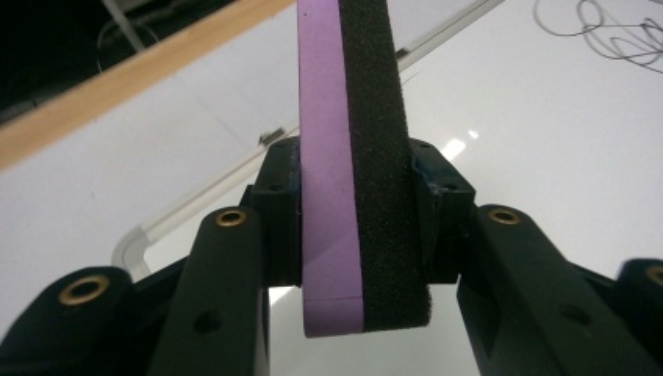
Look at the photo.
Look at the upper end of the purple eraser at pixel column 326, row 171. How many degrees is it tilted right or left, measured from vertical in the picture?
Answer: left by 2°
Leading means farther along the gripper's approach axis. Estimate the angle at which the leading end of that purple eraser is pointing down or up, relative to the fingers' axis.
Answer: up by 53°
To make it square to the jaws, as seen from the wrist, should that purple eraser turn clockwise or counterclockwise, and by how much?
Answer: turn it clockwise by 3°
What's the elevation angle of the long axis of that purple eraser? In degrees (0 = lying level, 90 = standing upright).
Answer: 15°
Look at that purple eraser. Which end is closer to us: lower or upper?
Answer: the lower end
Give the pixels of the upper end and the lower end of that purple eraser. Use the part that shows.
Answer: column 320, row 0 and column 331, row 335
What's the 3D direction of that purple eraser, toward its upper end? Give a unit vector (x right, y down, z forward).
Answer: (-0.04, -0.94, 0.33)
